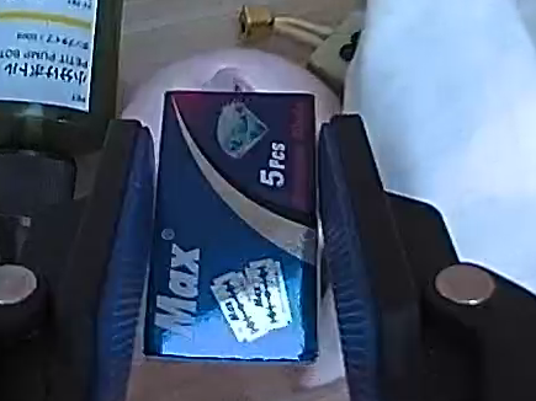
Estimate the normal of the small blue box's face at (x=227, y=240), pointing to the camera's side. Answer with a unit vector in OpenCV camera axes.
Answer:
(0.02, -0.26, -0.97)
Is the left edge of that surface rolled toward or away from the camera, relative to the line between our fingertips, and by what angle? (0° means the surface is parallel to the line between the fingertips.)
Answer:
away by 1°
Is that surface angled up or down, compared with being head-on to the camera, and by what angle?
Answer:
up by 12°
